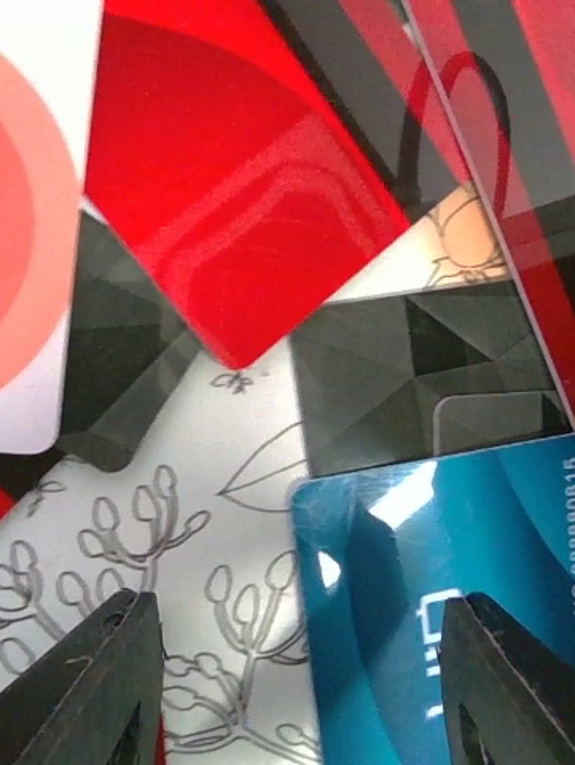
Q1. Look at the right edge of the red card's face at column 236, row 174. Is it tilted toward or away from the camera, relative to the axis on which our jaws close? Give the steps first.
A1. Normal (right, down, forward): [0.32, 0.06, -0.95]
Line between the fingertips: [1.00, -0.01, -0.03]
Result: away

